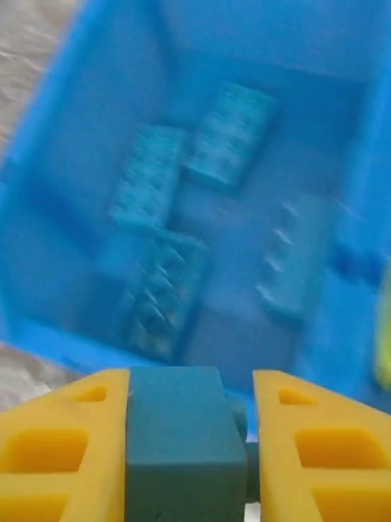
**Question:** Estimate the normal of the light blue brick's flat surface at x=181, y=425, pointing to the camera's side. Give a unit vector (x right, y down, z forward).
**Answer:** [0.04, -0.92, -0.40]

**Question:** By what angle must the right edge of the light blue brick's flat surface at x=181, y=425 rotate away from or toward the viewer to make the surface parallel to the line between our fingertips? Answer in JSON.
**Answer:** {"turn": "toward", "degrees": 2}

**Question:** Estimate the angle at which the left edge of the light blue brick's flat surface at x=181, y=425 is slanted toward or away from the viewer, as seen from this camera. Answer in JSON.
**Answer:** {"direction": "toward", "degrees": 2}

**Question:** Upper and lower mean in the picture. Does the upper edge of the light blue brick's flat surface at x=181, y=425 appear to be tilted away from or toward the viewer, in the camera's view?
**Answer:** Away.

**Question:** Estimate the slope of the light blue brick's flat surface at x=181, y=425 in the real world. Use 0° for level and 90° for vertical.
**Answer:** 50 degrees.

